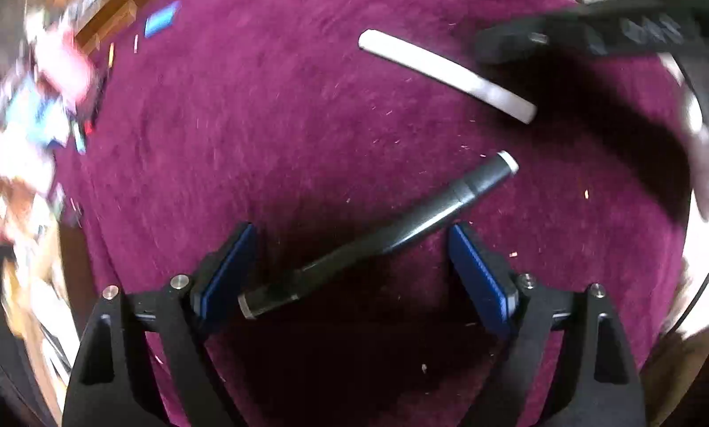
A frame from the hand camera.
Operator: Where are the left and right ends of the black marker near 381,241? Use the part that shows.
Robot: 239,306 and 513,157
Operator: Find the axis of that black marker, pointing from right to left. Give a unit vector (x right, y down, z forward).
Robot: x=-0.88, y=0.47, z=-0.02
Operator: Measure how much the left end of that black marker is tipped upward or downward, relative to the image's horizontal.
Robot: Down by 29°.
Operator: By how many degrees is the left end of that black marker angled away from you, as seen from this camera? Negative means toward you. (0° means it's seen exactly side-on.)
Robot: -4
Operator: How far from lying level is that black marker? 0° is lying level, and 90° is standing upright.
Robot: 2°.
